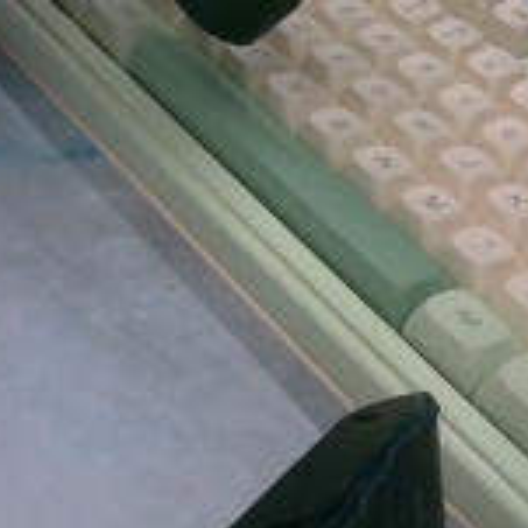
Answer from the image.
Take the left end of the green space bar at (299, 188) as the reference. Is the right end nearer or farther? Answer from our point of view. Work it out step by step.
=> Ends: right (430, 305); left (137, 43)
Axis, left to right (right, down, forward): (0.50, 0.53, -0.69)
Result: Nearer.
